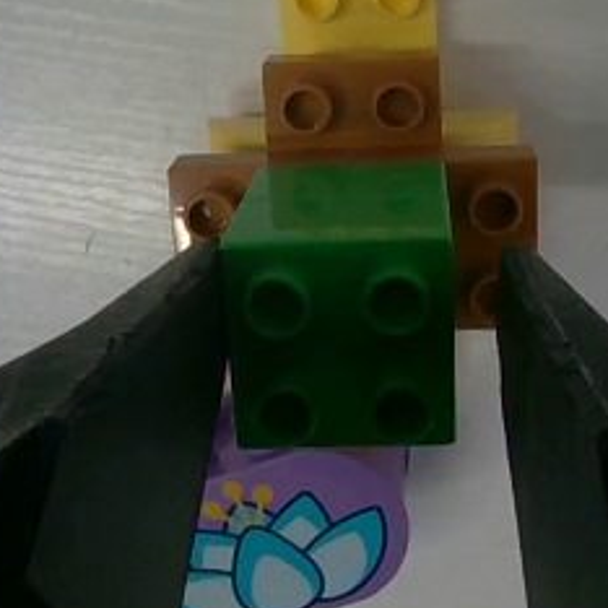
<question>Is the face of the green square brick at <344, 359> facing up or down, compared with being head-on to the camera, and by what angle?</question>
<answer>down by 25°</answer>
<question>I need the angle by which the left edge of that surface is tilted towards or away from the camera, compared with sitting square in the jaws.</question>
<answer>towards the camera by 1°</answer>
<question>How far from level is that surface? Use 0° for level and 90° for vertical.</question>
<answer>2°</answer>
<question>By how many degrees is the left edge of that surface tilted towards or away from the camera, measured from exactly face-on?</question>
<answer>away from the camera by 3°</answer>
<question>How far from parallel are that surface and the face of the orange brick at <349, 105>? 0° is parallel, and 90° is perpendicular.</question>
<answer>3°</answer>
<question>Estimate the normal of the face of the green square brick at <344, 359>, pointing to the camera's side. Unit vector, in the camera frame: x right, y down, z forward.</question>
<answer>x=-0.09, y=0.37, z=-0.92</answer>
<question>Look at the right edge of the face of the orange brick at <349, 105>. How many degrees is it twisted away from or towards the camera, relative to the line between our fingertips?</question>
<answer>towards the camera by 2°</answer>
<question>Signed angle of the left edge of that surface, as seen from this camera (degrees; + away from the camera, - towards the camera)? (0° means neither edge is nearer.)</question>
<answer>6</answer>
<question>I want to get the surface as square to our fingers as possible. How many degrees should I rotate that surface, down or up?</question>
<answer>turn it down by 37°</answer>
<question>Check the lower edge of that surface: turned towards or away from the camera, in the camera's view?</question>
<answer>away from the camera</answer>
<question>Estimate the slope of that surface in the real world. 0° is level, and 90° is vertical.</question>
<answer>3°</answer>
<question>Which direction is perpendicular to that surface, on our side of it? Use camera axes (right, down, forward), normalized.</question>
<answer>x=-0.14, y=0.38, z=-0.91</answer>
